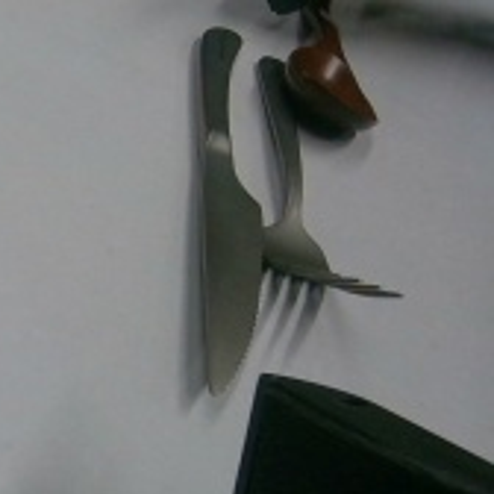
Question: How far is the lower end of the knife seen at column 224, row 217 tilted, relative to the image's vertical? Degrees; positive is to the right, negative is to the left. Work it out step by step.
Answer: Ends: lower column 238, row 392; upper column 209, row 31
Result: 5

